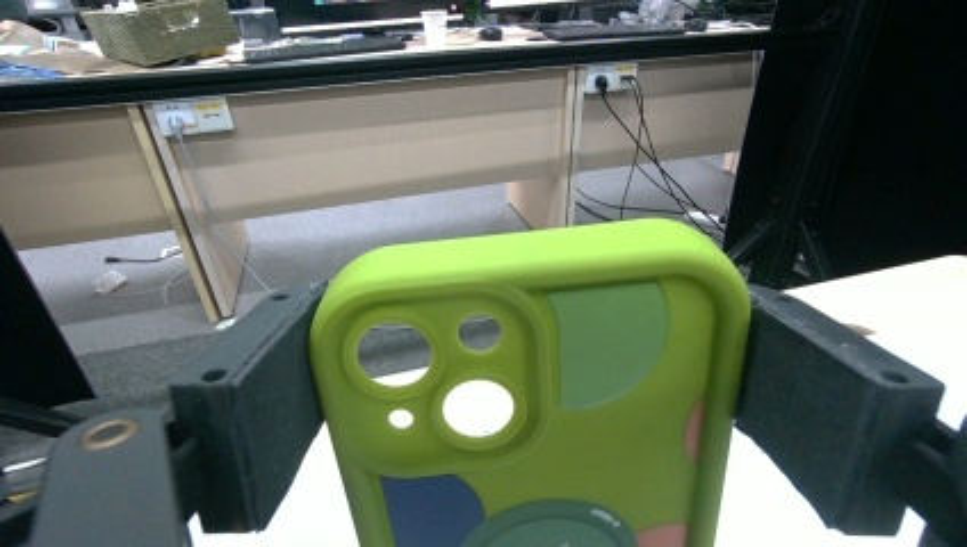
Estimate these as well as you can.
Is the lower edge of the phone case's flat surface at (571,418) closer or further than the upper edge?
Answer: further
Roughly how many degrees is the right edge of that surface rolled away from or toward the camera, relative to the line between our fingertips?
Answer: 3 degrees away from the camera
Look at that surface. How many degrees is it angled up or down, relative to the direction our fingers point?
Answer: 4 degrees down
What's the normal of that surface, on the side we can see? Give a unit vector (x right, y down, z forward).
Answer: (0.06, 0.37, -0.93)
